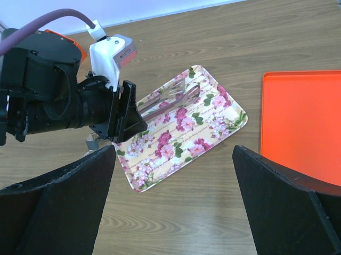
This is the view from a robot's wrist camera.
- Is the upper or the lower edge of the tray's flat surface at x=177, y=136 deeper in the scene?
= Upper.
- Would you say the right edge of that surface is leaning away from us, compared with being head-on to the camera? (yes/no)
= No.
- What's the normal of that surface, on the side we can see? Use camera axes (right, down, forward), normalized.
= [-0.29, -0.40, -0.87]
